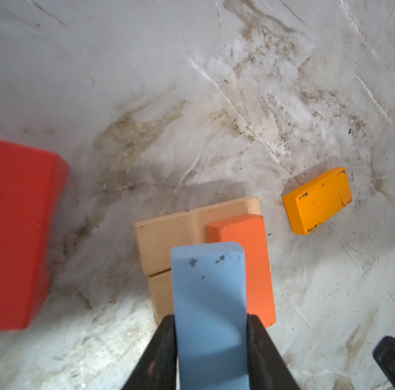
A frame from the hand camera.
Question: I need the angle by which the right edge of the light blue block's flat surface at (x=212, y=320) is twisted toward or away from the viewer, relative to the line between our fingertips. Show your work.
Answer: Normal (right, down, forward): x=0.05, y=-0.01, z=-1.00
Line between the fingertips: x=1.00, y=0.00, z=-0.07
Result: 7 deg away from the viewer

